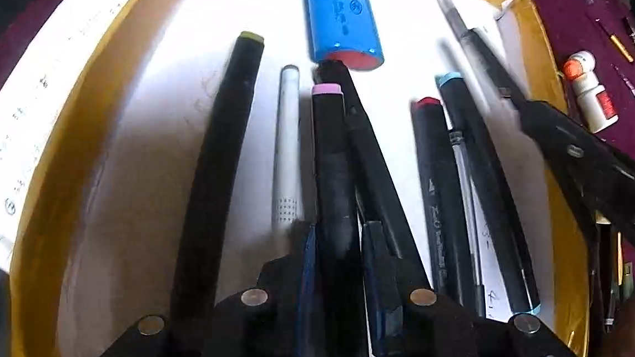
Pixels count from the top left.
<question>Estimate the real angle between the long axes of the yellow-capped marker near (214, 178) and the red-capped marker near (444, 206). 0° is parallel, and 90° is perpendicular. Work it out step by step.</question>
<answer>Ends: upper (255, 33); lower (189, 325)
Axis, lower to upper (right, down, forward): (0.10, -0.92, 0.37)
Other ends: upper (422, 98); lower (458, 314)
Other axis, lower to upper: (-0.05, -0.94, 0.34)
Result: 9°</answer>
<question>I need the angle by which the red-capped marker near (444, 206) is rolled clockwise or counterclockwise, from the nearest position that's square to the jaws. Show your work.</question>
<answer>Ends: upper (422, 98); lower (458, 314)
Axis, lower to upper (right, down, forward): (-0.05, -0.94, 0.34)
Fingers: (0.04, -0.36, 0.93)
Result: 6° counterclockwise</answer>
